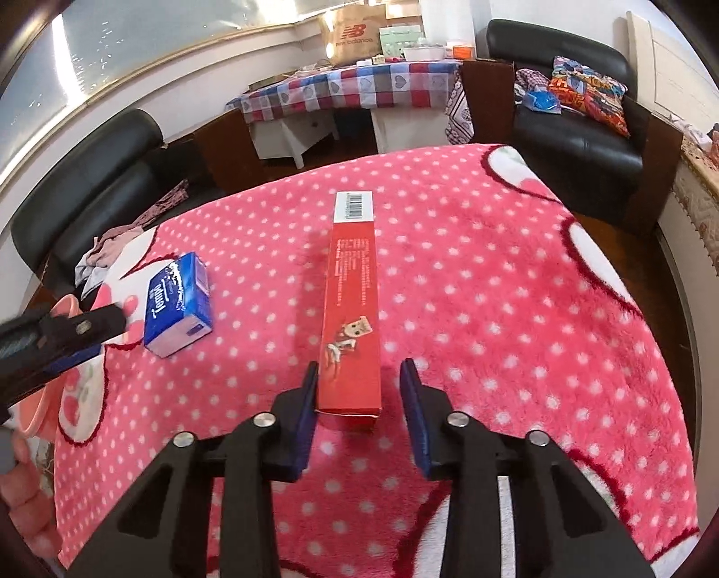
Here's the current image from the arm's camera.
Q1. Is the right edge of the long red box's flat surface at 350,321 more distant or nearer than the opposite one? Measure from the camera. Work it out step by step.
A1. Normal (right, down, forward): [-0.10, -0.61, -0.78]
Result: nearer

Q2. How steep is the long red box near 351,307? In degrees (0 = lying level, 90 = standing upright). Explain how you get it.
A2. Ends: upper 354,190; lower 348,424
Axis, lower to upper (right, down, forward): [0.01, -0.79, 0.61]
Up: [-0.19, -0.62, -0.76]
Result: 1°

